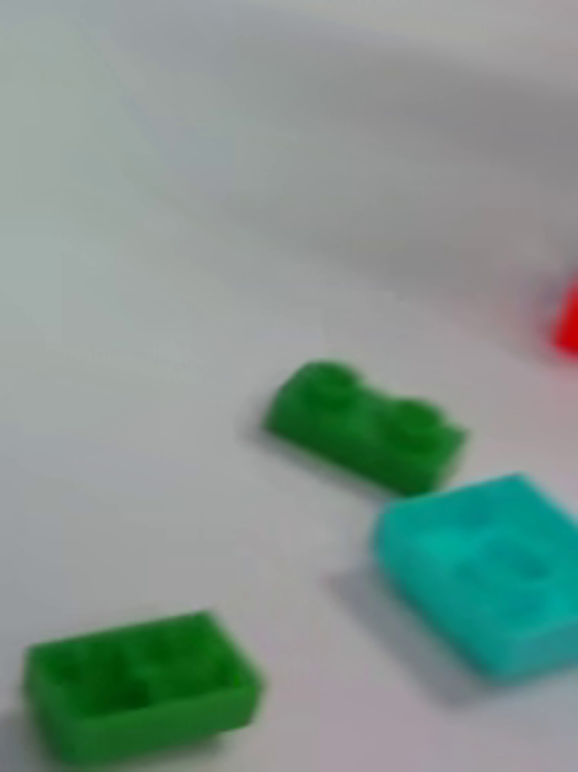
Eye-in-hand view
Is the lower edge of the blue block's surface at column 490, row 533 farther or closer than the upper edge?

Closer

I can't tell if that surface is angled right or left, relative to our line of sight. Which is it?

Right

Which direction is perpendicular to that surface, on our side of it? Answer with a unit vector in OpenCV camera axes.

[0.19, -0.77, -0.61]

